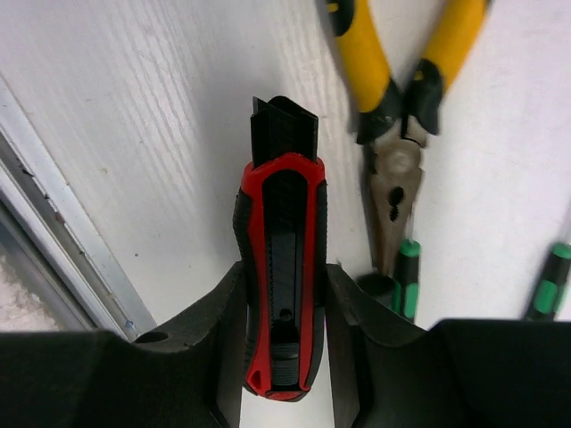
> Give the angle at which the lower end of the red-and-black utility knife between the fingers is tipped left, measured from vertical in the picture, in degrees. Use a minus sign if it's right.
-1
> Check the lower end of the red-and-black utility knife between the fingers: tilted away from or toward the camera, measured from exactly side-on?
Away from the camera.
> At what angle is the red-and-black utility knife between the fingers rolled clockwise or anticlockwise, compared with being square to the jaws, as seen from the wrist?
0 degrees.
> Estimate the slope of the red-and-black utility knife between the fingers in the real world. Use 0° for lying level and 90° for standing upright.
5 degrees.
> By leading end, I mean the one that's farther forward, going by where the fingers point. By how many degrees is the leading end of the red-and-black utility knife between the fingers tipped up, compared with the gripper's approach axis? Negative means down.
67
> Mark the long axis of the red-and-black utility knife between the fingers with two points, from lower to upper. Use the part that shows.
286,400 and 282,96
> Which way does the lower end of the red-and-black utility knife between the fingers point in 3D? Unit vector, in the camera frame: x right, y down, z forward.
(0.01, 0.91, 0.42)
